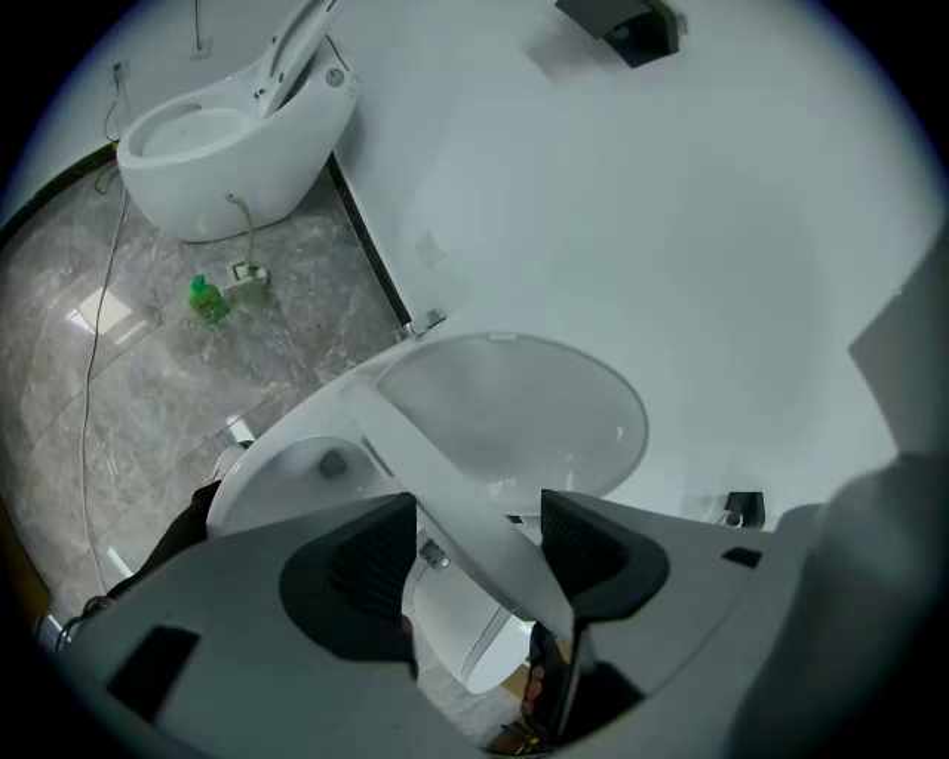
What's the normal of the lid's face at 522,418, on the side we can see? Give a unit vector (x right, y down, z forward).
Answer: x=-0.42, y=0.45, z=-0.78
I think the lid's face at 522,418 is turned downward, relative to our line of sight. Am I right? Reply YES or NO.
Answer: YES
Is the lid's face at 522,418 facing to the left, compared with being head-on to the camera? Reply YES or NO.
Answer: YES
